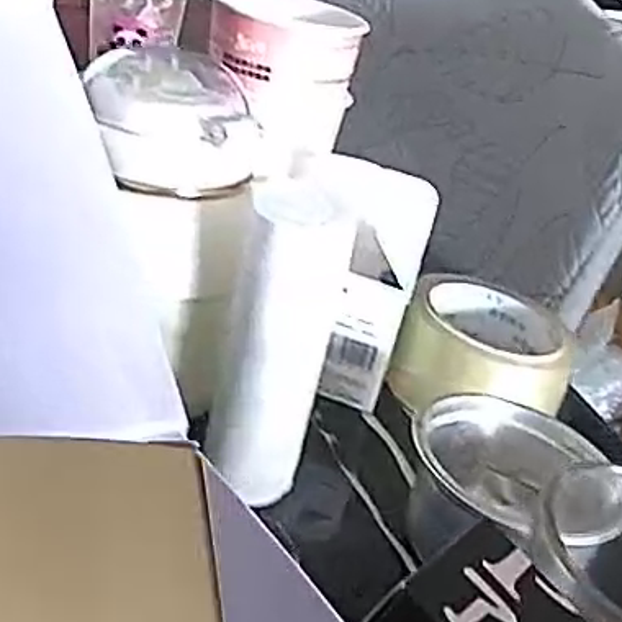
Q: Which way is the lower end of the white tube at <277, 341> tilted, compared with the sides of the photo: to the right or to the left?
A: To the left.
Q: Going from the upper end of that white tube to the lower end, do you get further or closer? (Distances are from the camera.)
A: Further.
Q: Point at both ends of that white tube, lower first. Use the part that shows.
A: <235, 501> and <314, 180>
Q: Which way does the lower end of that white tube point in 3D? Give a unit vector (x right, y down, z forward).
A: (-0.23, 0.87, 0.43)
